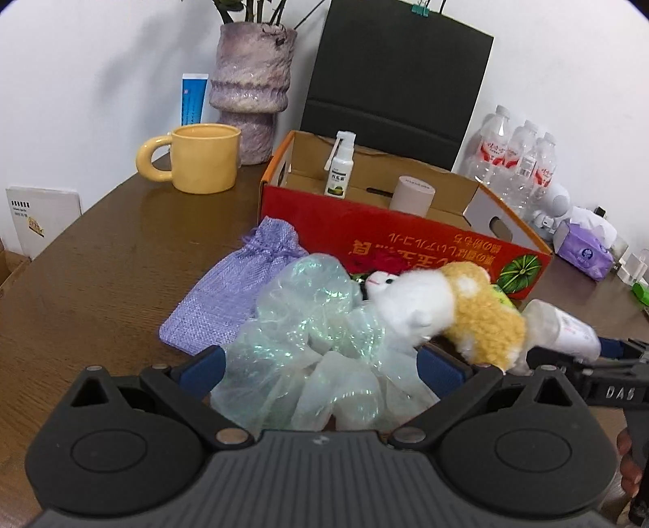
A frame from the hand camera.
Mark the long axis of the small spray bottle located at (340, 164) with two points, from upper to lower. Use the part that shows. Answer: (345, 131) and (335, 197)
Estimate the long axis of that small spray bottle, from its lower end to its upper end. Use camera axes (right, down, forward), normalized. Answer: (0.14, -0.88, -0.45)
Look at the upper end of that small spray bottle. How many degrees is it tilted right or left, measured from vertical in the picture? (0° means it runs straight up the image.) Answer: Right by 9°.
